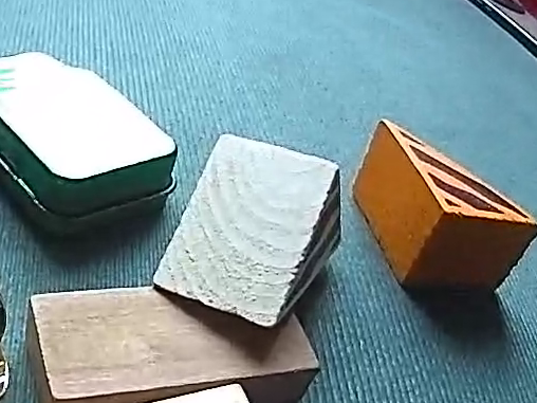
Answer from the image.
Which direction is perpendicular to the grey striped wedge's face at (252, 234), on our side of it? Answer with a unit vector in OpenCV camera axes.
[-0.11, -0.49, -0.86]
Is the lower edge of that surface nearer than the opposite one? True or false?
true
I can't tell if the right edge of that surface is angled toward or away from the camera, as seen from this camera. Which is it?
toward the camera
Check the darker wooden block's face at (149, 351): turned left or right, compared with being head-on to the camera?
right
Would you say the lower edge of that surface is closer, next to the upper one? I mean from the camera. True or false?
true
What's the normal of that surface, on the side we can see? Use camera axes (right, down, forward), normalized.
[0.31, -0.74, -0.60]
